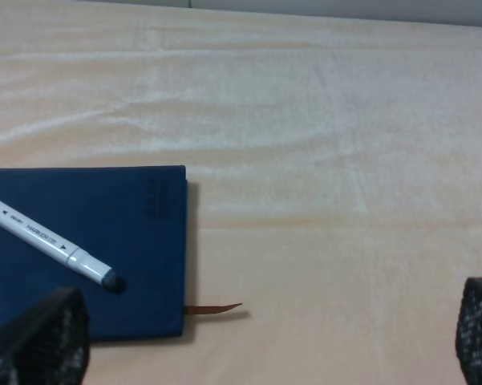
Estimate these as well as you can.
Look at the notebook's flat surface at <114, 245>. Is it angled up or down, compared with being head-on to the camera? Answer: Up.
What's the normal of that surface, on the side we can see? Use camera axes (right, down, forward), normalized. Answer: (0.04, -0.60, -0.80)
